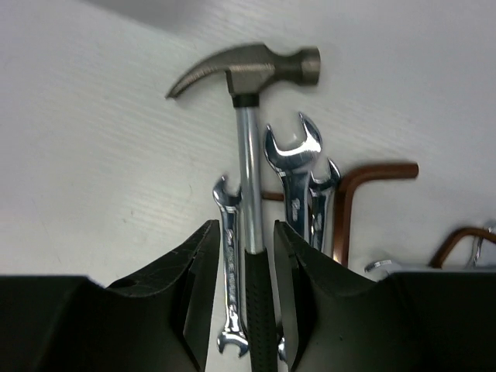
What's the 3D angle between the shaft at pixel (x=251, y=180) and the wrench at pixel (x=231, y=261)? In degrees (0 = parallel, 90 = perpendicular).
2°

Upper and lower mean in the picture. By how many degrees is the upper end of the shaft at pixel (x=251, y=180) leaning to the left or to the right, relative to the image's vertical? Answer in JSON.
{"direction": "left", "degrees": 3}

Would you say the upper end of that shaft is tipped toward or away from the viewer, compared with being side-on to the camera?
toward

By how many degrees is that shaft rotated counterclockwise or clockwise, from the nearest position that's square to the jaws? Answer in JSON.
{"direction": "CCW", "degrees": 3}

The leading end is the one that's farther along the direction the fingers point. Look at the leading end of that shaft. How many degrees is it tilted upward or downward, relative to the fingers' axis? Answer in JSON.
{"direction": "up", "degrees": 59}

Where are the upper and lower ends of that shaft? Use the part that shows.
(x=247, y=107) and (x=255, y=253)

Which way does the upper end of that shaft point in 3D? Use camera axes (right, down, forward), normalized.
x=-0.05, y=-0.95, z=-0.32

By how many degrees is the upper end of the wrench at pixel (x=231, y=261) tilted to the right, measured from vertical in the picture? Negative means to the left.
-3

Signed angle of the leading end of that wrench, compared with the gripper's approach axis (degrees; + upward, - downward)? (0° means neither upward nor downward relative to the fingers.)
57

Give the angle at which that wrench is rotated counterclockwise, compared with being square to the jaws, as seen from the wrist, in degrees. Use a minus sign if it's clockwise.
2

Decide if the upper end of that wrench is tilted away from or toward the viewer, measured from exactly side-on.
toward

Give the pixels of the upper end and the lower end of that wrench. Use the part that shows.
(x=226, y=176) and (x=236, y=357)

